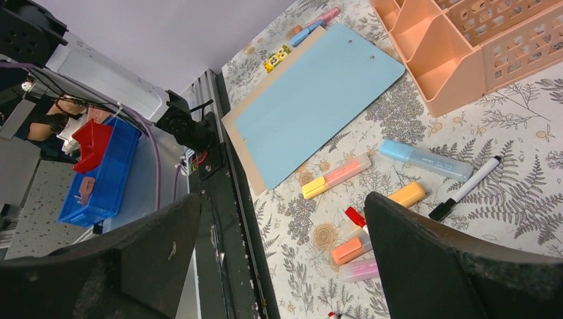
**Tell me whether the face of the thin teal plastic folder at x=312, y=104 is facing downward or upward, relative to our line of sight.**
upward

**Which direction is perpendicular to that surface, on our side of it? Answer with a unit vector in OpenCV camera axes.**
[-0.57, -0.37, -0.74]

